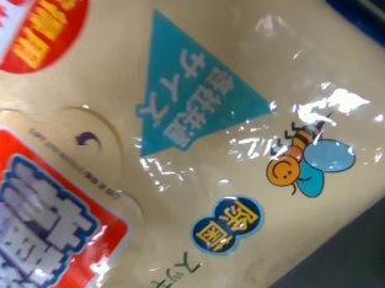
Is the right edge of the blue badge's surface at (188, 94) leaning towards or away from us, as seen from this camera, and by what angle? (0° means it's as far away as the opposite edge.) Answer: Towards us by 4 degrees.
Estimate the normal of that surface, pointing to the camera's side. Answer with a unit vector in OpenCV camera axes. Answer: (-0.06, 0.10, -0.99)
